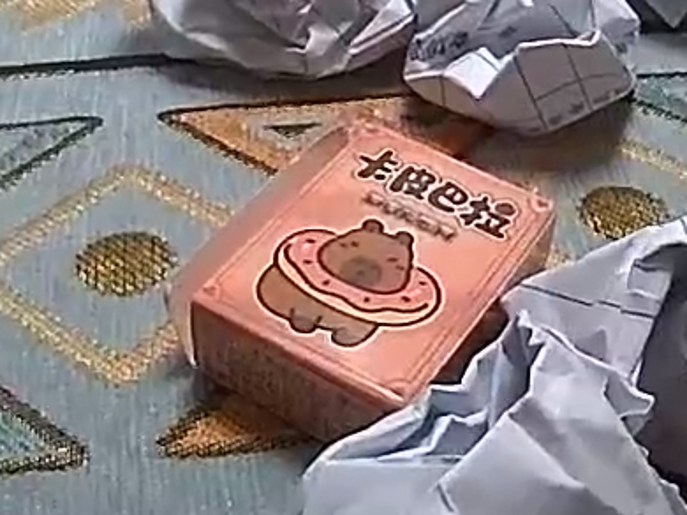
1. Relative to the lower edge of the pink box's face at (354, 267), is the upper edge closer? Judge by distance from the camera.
No
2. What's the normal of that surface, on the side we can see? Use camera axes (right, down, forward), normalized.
x=0.04, y=-0.70, z=-0.72
